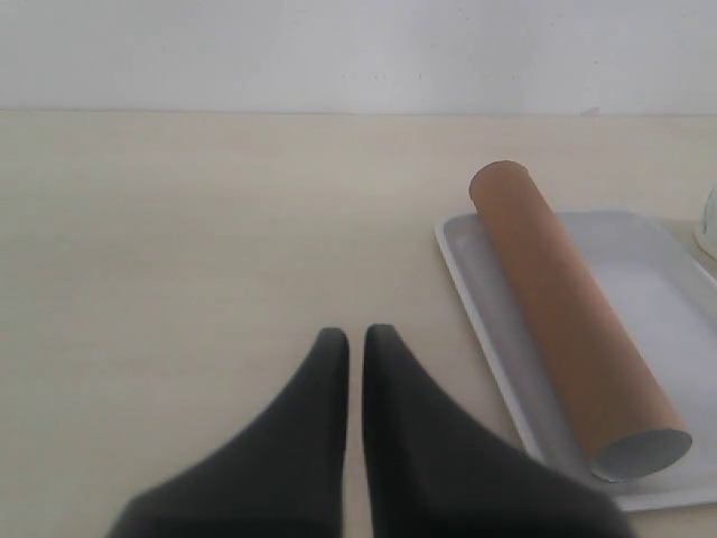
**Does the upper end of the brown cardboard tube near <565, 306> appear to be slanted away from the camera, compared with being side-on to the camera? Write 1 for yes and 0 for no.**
1

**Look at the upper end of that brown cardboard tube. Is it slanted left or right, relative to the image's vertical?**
left

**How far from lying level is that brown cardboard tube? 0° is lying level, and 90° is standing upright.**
4°

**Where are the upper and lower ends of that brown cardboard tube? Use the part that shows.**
<490, 164> and <652, 472>

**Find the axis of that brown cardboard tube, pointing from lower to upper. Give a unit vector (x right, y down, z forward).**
[-0.09, -0.67, 0.73]

